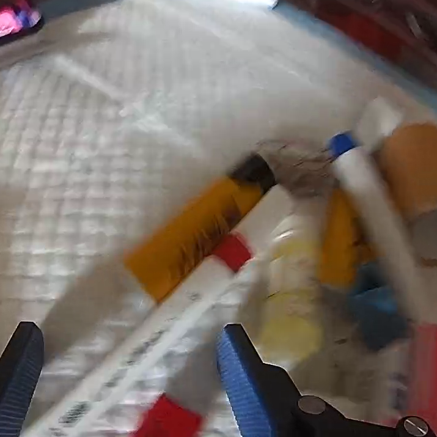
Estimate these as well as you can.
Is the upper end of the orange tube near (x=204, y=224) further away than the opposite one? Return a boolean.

True

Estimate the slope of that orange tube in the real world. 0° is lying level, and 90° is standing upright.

1 degree

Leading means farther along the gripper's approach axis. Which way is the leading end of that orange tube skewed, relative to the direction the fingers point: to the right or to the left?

Right

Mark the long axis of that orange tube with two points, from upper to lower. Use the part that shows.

(x=266, y=160) and (x=140, y=287)

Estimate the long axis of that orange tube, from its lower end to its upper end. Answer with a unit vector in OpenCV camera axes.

x=0.58, y=-0.59, z=0.56

